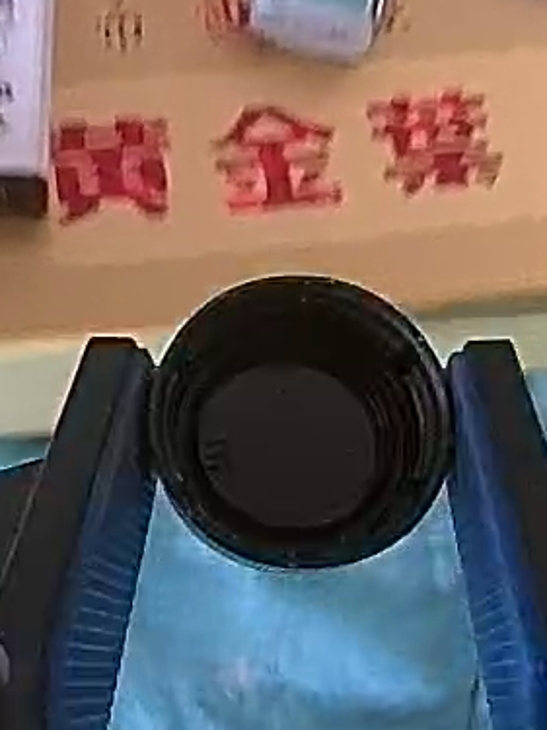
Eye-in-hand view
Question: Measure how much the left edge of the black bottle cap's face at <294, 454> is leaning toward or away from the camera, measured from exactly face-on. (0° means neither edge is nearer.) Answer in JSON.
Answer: {"direction": "toward", "degrees": 6}

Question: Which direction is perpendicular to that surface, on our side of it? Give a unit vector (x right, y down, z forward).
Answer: [0.09, 0.04, -1.00]

